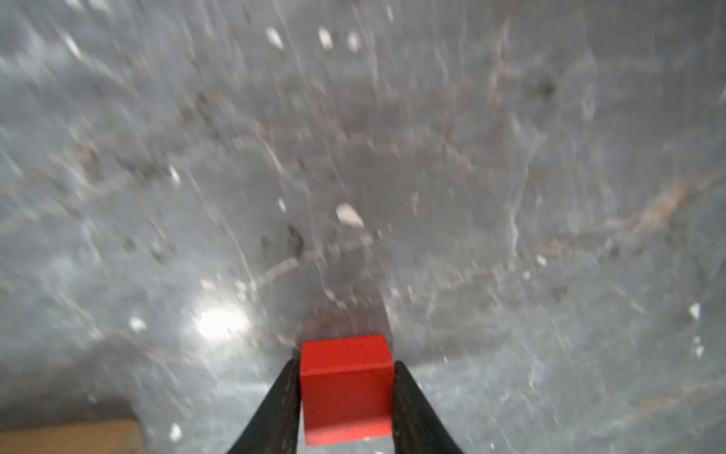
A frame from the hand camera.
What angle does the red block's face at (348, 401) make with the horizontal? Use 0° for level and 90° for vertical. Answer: 11°.
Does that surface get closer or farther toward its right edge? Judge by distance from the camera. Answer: Farther.
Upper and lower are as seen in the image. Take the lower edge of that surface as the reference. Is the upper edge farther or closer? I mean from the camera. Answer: Closer.
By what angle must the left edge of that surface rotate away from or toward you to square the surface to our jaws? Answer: Turn it away from me by 8°.
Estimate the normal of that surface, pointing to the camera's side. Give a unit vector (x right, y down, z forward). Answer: (0.20, 0.10, -0.97)
